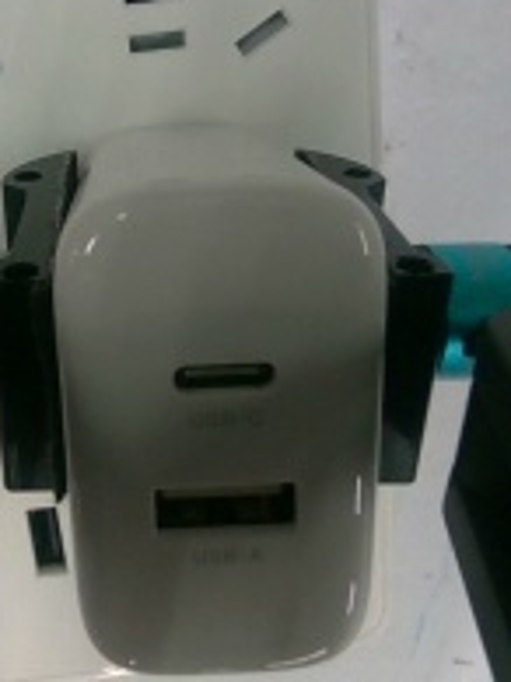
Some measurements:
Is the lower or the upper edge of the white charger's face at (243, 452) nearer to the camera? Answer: the upper edge
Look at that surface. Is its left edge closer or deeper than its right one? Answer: closer
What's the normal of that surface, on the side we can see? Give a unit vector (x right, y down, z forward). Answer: [0.17, 0.33, -0.93]
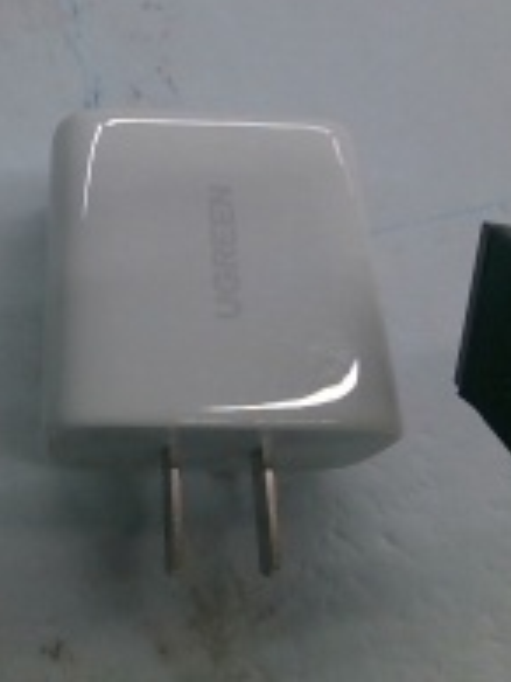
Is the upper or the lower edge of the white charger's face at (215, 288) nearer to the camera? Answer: the lower edge
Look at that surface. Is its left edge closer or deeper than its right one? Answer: closer
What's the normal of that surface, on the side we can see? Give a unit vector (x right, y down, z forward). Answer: [0.23, -0.35, -0.91]
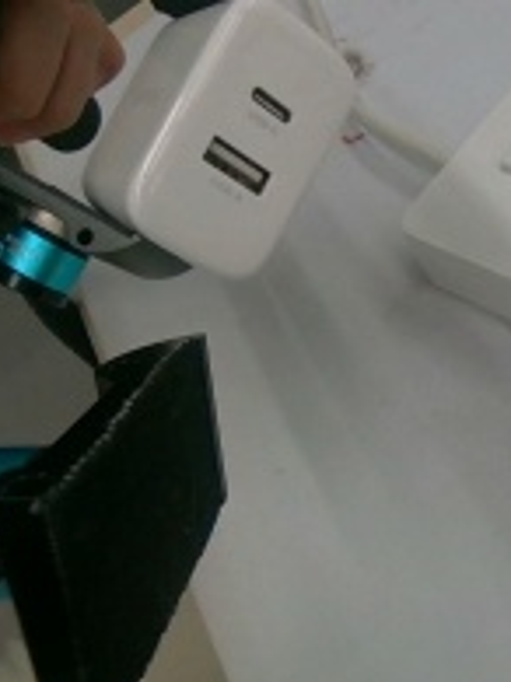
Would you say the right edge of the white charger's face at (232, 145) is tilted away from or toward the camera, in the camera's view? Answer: away from the camera
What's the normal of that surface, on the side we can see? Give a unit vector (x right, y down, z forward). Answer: [0.25, 0.16, -0.95]
